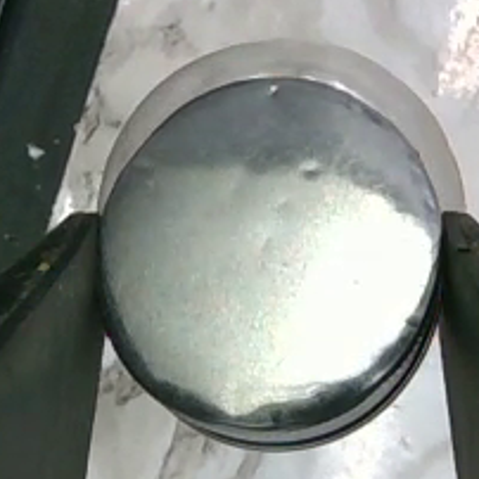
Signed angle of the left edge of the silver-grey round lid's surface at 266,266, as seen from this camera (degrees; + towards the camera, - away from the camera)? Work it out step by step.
Normal (right, down, forward): x=-0.14, y=-0.15, z=-0.98
Result: -6
